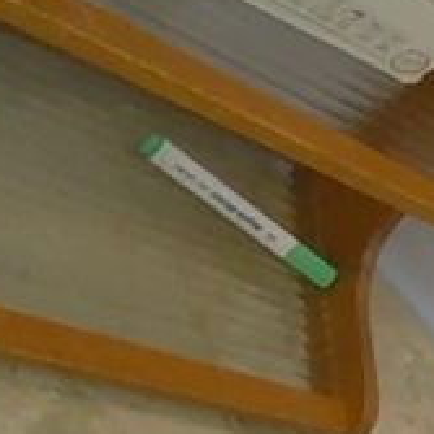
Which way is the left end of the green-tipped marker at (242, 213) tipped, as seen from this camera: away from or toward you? Toward.
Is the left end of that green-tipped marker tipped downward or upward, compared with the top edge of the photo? Up.
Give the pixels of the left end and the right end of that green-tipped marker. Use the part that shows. (146, 140) and (333, 282)
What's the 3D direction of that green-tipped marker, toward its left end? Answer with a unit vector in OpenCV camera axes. [-0.76, -0.56, -0.34]
